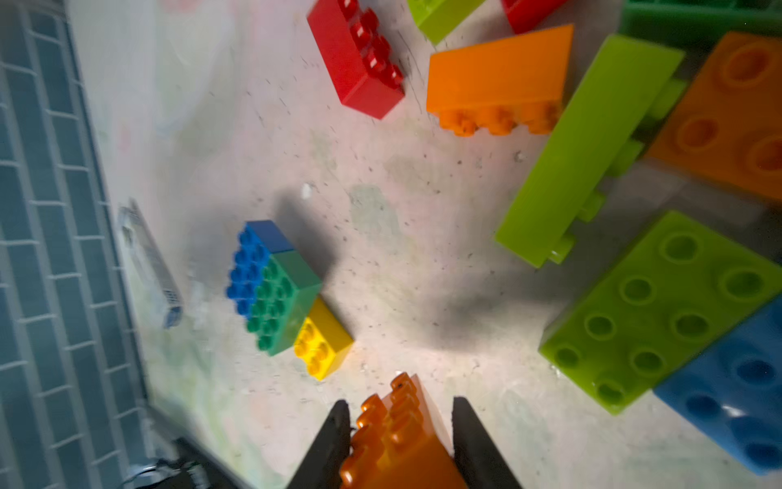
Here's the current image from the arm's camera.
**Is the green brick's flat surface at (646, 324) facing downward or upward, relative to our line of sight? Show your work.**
Normal (right, down, forward): x=-0.62, y=0.14, z=-0.77
Result: Downward

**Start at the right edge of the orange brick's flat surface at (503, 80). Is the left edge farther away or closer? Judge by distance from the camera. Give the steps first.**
Normal (right, down, forward): x=-0.51, y=0.03, z=-0.86
Result: Farther away

